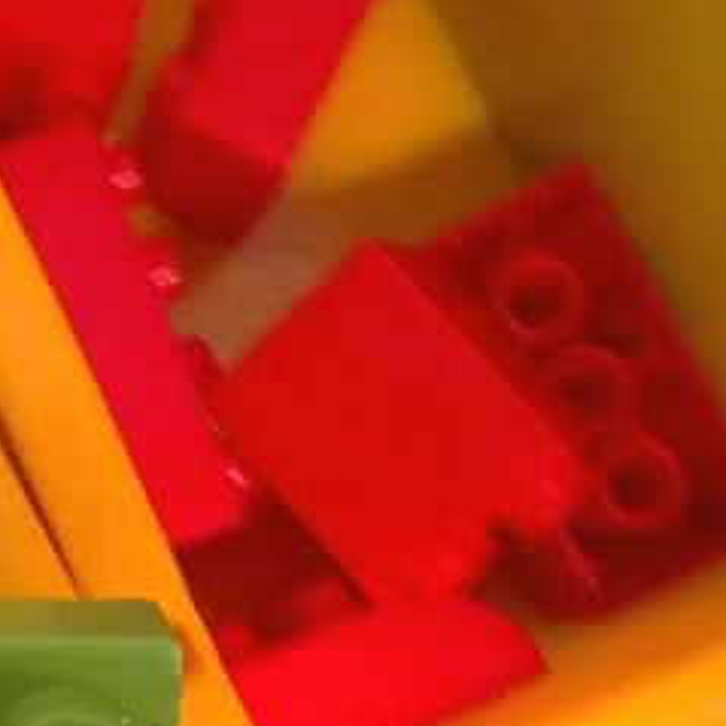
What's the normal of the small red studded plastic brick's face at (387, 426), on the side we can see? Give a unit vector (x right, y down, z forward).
x=-0.26, y=0.10, z=-0.96
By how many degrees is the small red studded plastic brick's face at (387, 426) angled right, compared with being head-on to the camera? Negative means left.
-14
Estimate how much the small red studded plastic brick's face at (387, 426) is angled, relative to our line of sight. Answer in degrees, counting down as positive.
9
